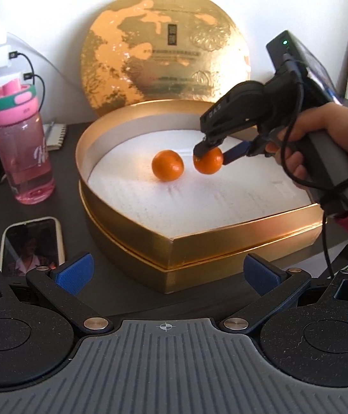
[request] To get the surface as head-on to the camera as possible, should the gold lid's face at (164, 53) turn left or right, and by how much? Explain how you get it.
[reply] Normal (right, down, forward): (0.24, 0.45, -0.86)
Result: turn it left by 12 deg
